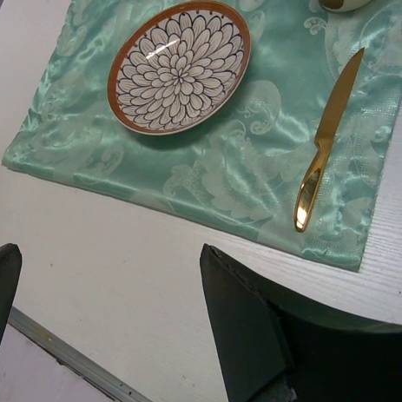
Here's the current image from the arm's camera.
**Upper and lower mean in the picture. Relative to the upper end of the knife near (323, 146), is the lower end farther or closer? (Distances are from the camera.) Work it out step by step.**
Ends: lower (294, 230); upper (356, 47)
Axis, upper to lower (right, down, forward): x=-0.33, y=0.92, z=-0.19
Result: closer

